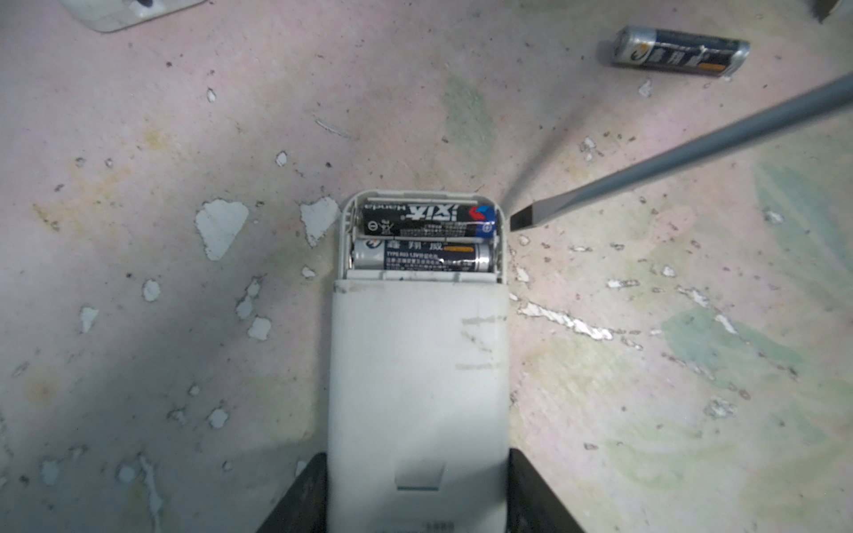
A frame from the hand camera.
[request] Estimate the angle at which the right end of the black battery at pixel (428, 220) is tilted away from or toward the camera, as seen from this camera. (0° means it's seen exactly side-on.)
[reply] 3 deg away from the camera.
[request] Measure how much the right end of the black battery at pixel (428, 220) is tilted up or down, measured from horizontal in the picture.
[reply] 1 deg down.
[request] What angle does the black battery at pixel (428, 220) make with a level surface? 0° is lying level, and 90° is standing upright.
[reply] 1 deg.
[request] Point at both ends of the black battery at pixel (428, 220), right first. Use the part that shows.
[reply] (495, 222) and (361, 219)
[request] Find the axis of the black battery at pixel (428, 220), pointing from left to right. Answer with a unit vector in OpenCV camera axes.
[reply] [1.00, 0.02, 0.04]
